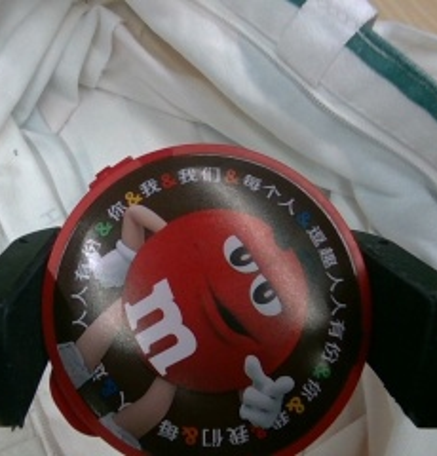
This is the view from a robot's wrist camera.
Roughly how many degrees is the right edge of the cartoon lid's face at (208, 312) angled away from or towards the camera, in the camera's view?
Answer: Away from the camera by 6°.
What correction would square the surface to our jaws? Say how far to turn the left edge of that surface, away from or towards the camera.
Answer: 0°.
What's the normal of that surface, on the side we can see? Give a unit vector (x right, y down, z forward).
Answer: [0.13, -0.07, -0.99]
